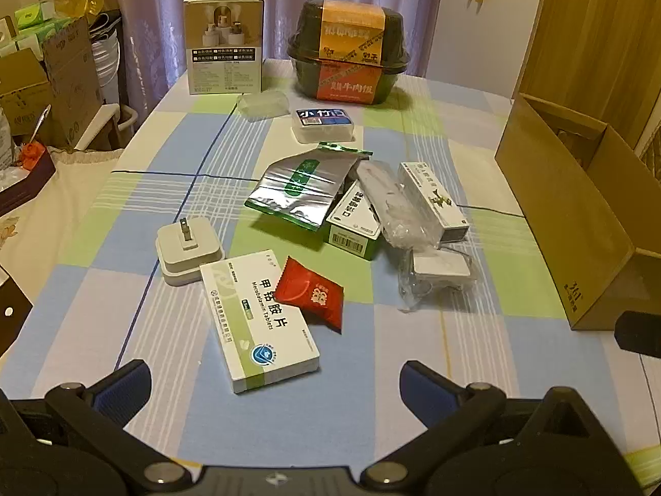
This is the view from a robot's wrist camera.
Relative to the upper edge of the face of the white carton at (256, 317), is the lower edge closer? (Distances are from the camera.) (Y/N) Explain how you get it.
Normal (right, down, forward): x=0.14, y=-0.69, z=-0.71
Result: Y
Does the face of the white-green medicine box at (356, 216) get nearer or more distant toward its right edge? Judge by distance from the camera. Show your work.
Normal (right, down, forward): x=0.12, y=-0.70, z=-0.70
Result: more distant
